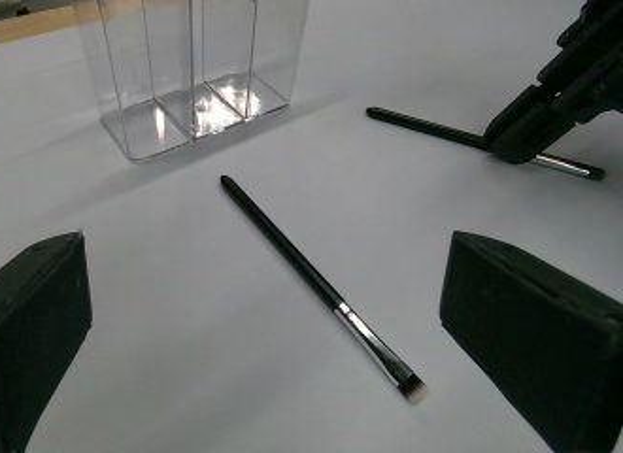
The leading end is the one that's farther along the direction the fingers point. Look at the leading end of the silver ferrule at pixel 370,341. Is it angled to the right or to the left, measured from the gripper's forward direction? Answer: Left.
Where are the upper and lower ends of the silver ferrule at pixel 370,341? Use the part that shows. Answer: 338,305 and 405,380
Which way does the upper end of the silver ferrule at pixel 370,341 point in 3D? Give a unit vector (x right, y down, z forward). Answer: [-0.65, -0.67, 0.37]
